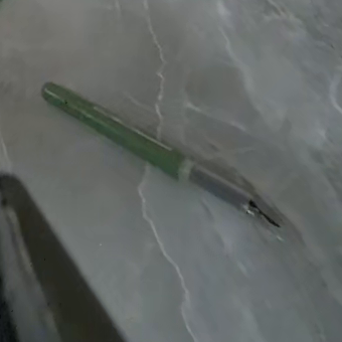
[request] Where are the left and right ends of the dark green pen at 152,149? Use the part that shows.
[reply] 42,89 and 284,221
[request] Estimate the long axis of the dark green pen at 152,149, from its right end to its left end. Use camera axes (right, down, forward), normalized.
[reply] [-0.89, -0.40, 0.22]
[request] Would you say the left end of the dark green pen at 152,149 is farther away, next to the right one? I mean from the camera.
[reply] yes
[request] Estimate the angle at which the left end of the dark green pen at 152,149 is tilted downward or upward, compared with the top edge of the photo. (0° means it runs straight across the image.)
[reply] 29° upward
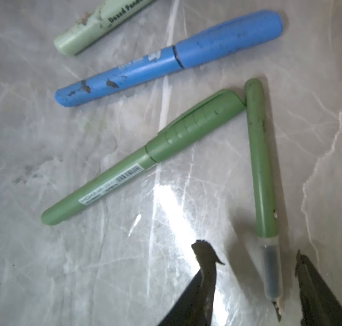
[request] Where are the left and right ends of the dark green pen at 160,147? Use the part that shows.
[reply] 44,223 and 239,95
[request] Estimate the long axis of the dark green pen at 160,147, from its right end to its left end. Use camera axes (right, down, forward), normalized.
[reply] [-0.75, 0.50, 0.43]
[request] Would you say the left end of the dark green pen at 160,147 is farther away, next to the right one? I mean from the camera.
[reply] yes
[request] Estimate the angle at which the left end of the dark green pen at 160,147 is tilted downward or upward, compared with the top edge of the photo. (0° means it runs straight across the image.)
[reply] 33° downward
